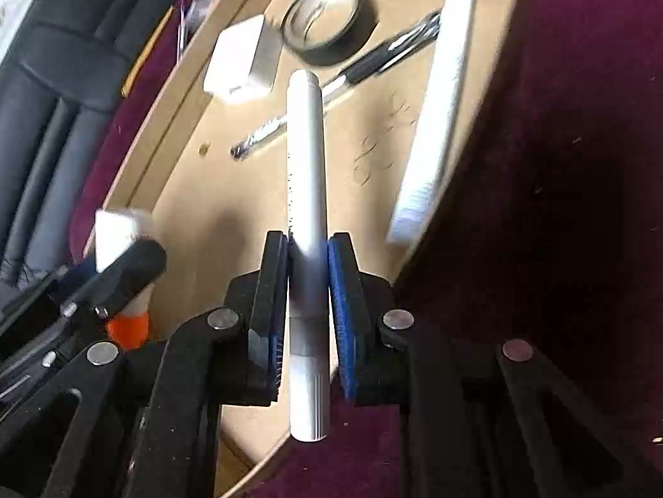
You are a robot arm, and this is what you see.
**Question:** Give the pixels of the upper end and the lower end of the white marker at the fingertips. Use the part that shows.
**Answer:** x=304, y=70 and x=311, y=442

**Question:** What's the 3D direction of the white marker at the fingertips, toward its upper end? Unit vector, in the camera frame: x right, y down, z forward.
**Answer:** (-0.03, -1.00, 0.07)

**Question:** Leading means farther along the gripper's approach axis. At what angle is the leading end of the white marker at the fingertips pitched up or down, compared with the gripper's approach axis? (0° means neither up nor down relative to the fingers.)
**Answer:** up by 55°

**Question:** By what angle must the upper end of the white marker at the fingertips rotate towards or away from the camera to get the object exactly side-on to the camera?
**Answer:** turn it towards the camera by 4°

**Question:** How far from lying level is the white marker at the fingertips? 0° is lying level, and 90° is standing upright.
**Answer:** 6°

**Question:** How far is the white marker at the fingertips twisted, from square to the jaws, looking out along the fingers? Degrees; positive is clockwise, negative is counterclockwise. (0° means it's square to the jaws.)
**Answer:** -1

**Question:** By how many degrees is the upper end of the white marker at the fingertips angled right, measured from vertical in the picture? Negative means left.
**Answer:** -1

